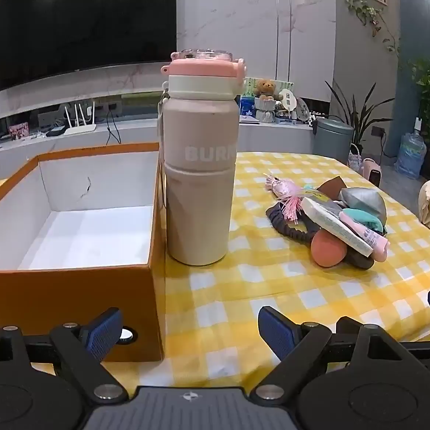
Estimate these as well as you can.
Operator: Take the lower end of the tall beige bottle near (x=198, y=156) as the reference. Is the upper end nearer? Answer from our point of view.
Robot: yes
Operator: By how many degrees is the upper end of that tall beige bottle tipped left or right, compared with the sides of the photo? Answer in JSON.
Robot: {"direction": "right", "degrees": 2}
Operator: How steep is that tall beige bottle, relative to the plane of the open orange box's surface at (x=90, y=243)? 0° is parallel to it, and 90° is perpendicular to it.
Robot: 88°
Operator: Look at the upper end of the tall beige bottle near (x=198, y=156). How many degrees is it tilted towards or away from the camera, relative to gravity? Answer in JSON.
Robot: {"direction": "away", "degrees": 4}
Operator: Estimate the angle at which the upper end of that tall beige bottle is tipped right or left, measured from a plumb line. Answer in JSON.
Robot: {"direction": "right", "degrees": 1}
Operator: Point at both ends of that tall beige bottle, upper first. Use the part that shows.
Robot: (x=201, y=49) and (x=194, y=266)
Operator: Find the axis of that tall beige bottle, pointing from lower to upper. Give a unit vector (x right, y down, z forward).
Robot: (0.07, -0.87, -0.48)
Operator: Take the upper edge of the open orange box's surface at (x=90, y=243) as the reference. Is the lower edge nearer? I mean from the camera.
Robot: yes
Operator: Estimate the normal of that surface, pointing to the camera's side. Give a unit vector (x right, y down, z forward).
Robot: (0.06, -0.86, -0.51)
